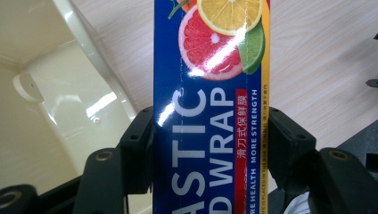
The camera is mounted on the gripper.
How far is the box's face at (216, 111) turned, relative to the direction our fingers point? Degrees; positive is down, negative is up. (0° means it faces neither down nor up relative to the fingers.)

-18

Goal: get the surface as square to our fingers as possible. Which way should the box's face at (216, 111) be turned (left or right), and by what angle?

0 degrees

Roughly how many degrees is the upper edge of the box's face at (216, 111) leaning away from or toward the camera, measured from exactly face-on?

Toward by 1 degree

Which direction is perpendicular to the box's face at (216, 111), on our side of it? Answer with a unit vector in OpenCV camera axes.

(0.01, 0.00, -1.00)

